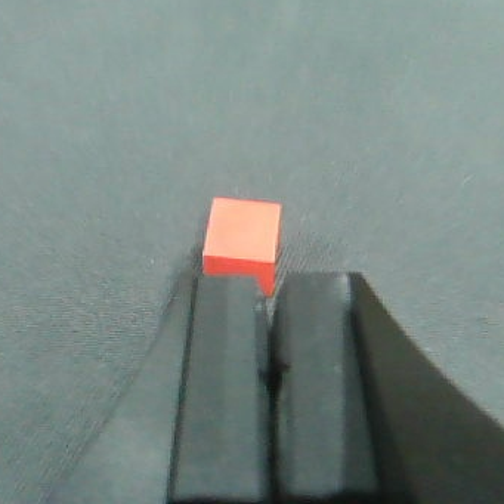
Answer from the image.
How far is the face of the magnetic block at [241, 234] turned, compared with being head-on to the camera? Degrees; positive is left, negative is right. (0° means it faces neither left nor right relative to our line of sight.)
-1
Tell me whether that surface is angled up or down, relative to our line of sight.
up
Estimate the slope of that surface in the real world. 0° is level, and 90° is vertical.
0 degrees
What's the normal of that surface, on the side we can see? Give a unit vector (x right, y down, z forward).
x=0.02, y=-0.52, z=-0.86
